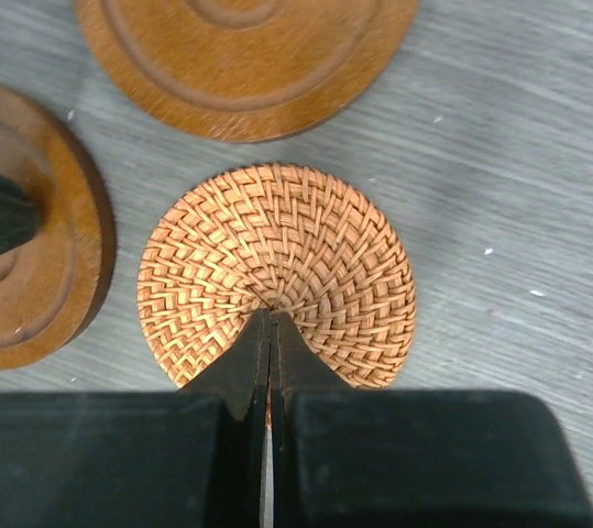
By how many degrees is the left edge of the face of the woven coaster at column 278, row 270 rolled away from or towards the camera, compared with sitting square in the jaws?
8 degrees away
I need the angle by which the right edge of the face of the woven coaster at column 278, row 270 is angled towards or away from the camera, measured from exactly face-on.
8 degrees towards
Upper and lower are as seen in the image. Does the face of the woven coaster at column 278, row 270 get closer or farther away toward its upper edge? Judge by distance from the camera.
Closer
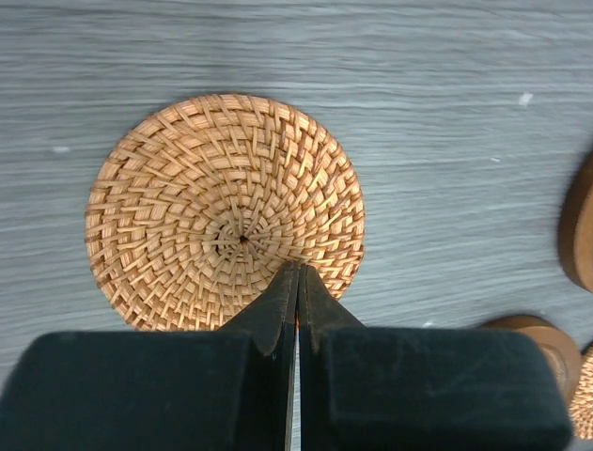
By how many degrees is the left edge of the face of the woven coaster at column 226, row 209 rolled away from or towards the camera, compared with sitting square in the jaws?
12 degrees towards
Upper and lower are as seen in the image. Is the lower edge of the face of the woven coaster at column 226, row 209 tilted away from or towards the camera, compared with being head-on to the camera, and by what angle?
15 degrees away
